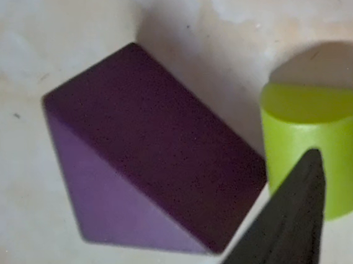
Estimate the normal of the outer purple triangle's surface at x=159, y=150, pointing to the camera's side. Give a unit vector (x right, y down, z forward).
[0.31, -0.42, -0.85]
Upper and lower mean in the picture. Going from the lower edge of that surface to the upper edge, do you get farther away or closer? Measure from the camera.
Farther away.
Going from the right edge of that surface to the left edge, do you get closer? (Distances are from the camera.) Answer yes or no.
Yes.
